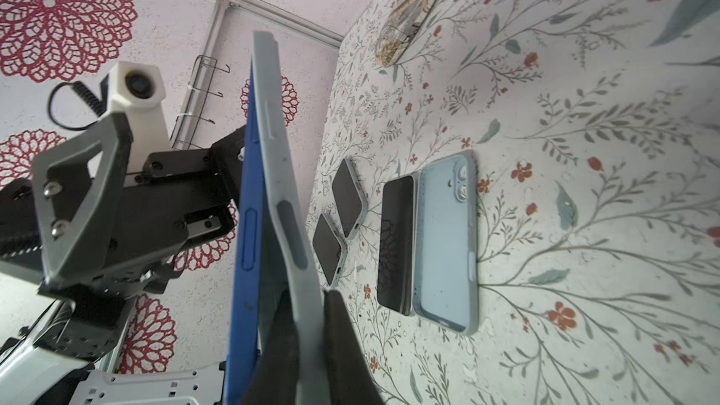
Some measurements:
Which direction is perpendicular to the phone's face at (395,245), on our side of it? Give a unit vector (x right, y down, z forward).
[-0.87, -0.16, -0.46]
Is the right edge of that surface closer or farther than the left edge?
Closer
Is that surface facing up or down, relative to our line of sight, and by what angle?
9 deg up
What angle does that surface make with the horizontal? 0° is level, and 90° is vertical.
3 deg
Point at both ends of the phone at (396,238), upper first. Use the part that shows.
(399,173) and (392,311)
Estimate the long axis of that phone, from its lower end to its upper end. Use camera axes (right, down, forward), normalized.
[0.10, -0.99, 0.14]
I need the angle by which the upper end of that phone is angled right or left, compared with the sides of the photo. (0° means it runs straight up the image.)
3 deg right
